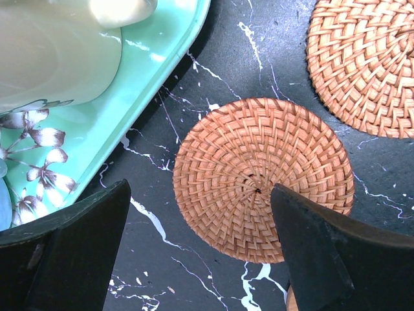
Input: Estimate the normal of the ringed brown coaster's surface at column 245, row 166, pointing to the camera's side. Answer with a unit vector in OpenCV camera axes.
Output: [-0.22, 0.28, -0.94]
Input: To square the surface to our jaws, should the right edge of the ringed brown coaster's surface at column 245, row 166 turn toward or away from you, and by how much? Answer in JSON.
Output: {"turn": "away", "degrees": 13}
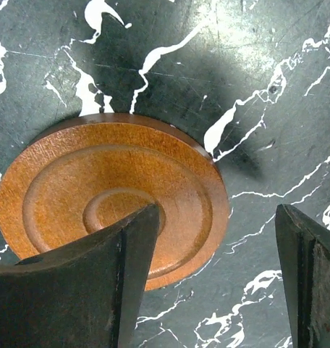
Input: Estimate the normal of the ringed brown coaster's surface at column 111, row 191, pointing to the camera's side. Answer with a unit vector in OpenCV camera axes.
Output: [0.05, 0.50, -0.86]
